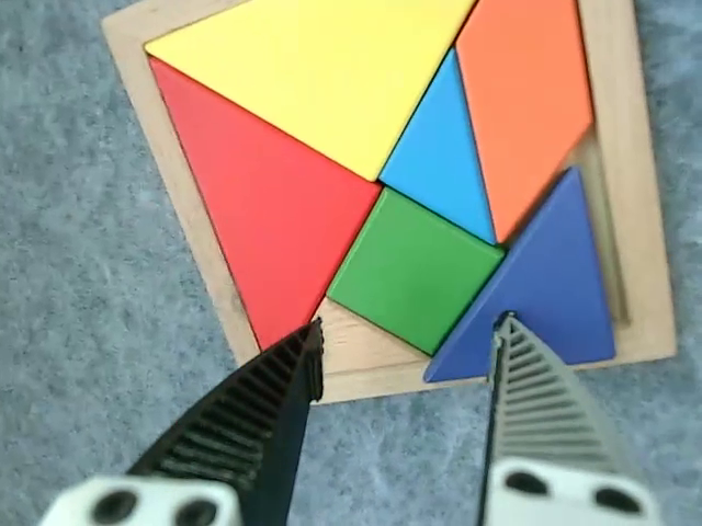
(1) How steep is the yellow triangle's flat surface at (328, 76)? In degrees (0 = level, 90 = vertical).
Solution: 2 degrees
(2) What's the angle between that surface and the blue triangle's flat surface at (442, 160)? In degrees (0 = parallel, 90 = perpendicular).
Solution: 2 degrees
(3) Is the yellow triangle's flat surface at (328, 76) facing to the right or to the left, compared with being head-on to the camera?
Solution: left
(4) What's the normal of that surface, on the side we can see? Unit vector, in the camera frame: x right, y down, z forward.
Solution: x=-0.23, y=0.31, z=-0.92
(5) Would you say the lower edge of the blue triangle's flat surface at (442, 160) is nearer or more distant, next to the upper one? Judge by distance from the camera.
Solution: more distant
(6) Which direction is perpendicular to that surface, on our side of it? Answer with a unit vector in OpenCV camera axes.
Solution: x=-0.21, y=0.35, z=-0.91
